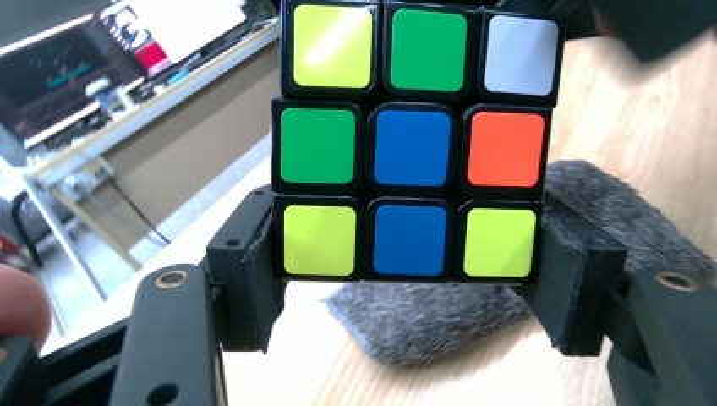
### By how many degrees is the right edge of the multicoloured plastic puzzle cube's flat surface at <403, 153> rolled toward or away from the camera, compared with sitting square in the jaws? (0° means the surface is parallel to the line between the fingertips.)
0°

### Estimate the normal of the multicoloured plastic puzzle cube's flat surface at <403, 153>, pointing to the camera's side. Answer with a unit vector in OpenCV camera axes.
[0.00, 0.14, -0.99]

